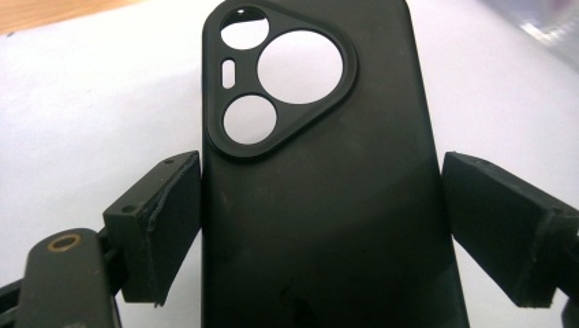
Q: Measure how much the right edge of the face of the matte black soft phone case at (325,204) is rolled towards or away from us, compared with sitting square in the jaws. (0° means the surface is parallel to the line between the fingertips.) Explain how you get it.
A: Normal (right, down, forward): [-0.06, -0.23, -0.97]
Line between the fingertips: [1.00, 0.01, 0.00]
Result: 3 degrees towards
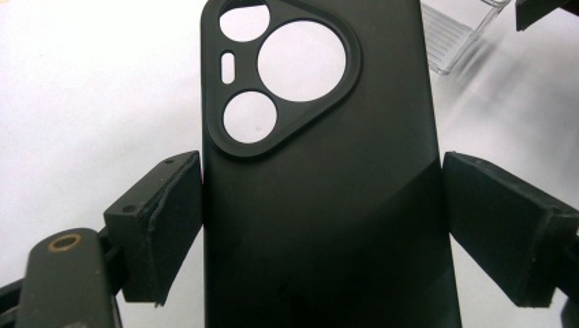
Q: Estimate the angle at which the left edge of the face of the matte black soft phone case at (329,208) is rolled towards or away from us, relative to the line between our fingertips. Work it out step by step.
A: Normal (right, down, forward): [-0.04, -0.10, -0.99]
Line between the fingertips: [1.00, 0.01, 0.00]
Result: 2 degrees away
